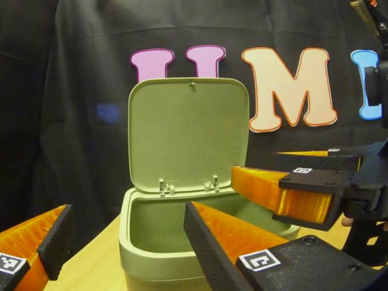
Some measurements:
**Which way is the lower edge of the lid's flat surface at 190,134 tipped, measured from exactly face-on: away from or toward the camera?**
Away.

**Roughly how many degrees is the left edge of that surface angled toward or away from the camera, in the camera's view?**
Toward by 12 deg.

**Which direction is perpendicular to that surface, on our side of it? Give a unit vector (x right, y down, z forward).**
[0.22, 0.29, -0.93]

